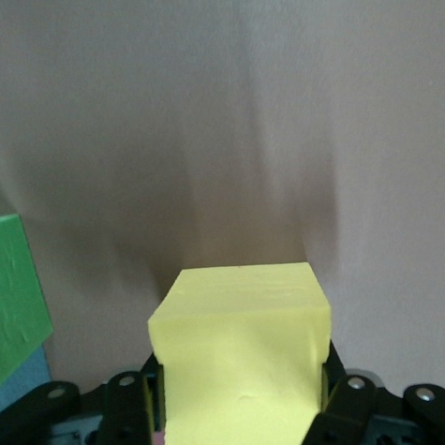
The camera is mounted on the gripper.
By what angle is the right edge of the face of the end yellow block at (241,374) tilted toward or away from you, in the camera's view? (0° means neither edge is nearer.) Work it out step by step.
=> Normal (right, down, forward): [-0.06, 0.16, -0.99]
Result: 0 deg.
